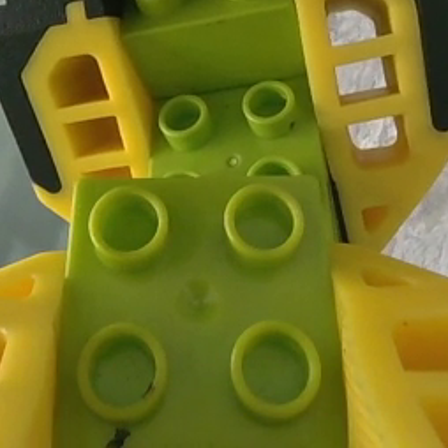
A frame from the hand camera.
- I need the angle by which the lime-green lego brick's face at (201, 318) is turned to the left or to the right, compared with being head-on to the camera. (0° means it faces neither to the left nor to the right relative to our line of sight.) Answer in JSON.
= {"direction": "left", "degrees": 3}
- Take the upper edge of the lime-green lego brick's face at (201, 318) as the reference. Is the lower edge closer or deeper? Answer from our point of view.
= Closer.
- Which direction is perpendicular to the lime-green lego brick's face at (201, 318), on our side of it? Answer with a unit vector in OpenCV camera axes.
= x=-0.03, y=-0.35, z=-0.93
